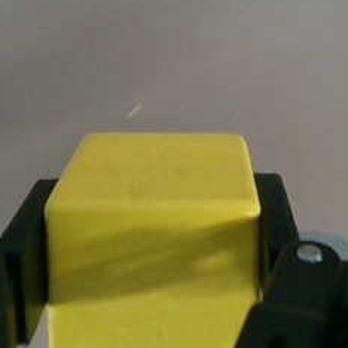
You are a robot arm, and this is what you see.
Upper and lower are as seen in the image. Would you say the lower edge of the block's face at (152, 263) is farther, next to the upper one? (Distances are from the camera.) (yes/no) yes
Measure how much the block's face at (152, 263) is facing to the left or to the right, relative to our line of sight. 3 degrees left
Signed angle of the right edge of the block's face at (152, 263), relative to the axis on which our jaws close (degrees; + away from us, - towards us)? 1
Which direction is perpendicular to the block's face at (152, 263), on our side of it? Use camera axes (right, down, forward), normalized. (-0.01, 0.39, -0.92)
